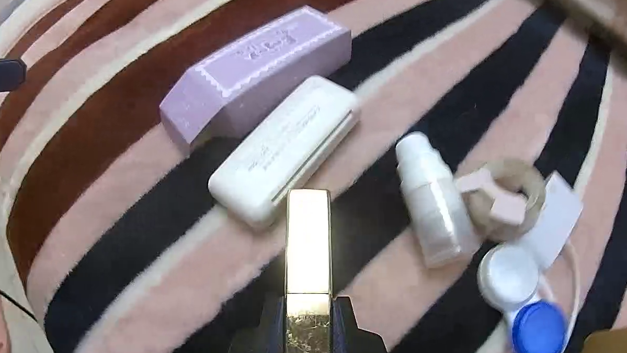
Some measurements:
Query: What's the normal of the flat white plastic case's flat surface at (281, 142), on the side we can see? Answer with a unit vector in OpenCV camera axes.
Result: (-0.02, -0.45, -0.89)
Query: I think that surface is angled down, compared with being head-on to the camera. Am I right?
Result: no
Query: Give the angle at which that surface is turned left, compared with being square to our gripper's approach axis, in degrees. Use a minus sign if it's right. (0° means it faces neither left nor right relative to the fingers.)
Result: 4
